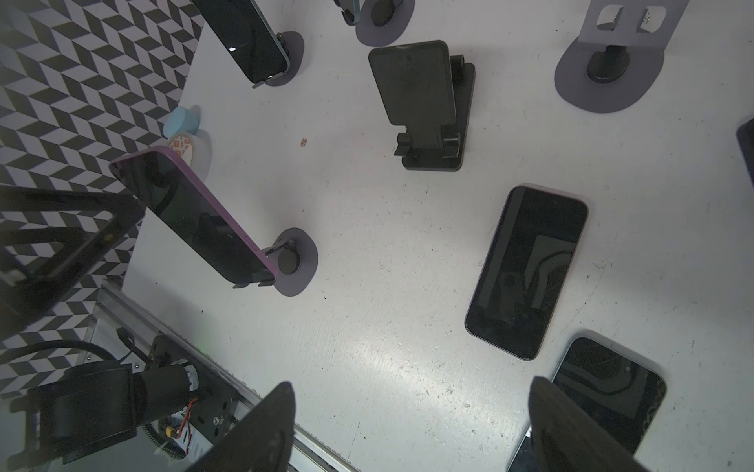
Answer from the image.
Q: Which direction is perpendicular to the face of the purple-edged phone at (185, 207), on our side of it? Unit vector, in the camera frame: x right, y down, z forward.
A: [-0.09, 0.69, -0.72]
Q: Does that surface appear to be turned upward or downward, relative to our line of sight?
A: Down
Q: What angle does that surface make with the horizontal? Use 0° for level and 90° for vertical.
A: 56°
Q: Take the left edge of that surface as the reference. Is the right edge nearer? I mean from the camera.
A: Yes
